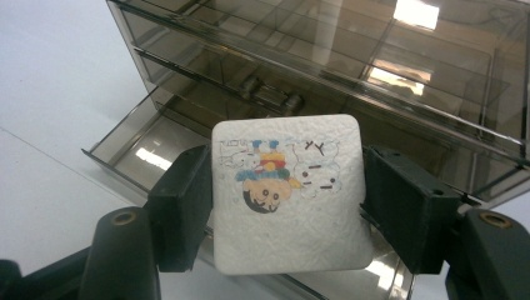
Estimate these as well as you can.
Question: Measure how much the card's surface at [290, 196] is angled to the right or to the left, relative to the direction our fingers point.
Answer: left by 2 deg

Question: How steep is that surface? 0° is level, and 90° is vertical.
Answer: 24 deg

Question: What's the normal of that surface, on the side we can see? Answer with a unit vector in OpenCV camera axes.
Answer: (-0.02, -0.16, -0.99)

